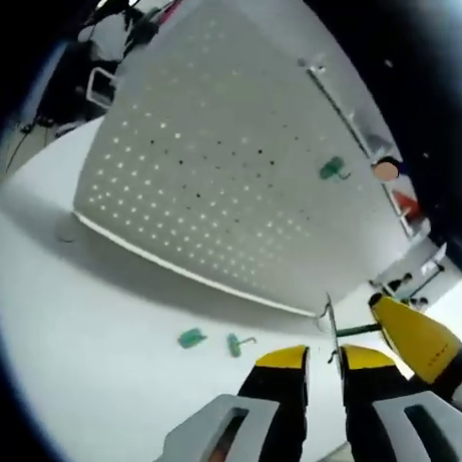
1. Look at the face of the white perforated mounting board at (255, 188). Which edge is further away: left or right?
the right edge
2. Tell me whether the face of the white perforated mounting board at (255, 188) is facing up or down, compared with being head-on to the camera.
down
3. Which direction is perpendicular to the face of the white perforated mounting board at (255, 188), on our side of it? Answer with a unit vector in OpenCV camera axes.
x=0.09, y=0.60, z=-0.79
